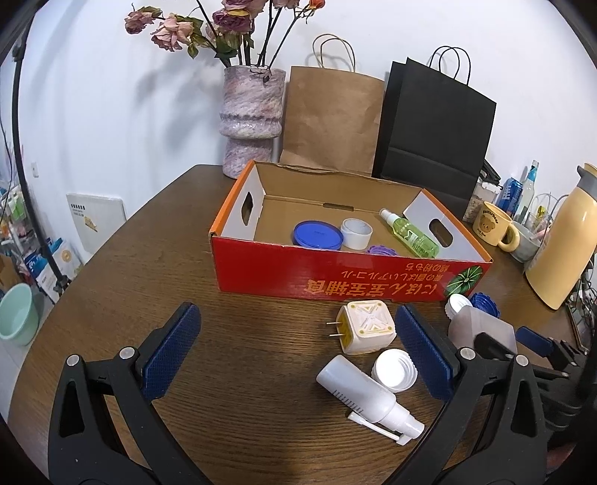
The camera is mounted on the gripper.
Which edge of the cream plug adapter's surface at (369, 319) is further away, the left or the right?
right

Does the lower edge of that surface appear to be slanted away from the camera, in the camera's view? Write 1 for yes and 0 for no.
0

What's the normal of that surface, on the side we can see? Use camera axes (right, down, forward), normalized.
(0.15, -0.80, -0.58)

